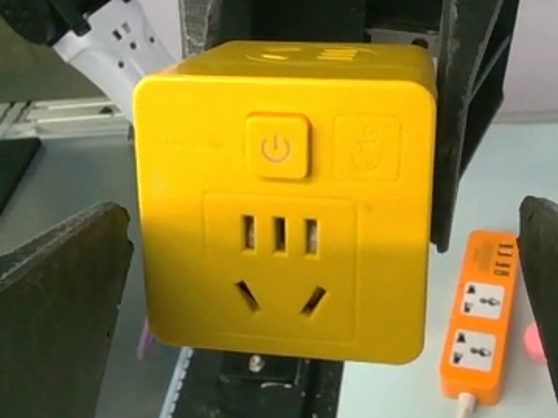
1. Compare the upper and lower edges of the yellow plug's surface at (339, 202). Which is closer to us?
Upper
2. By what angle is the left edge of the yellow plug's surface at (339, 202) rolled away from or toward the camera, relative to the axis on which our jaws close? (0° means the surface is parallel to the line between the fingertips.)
Away by 7 degrees
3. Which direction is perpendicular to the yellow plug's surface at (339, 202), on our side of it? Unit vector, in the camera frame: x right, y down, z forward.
x=-0.19, y=0.32, z=-0.93
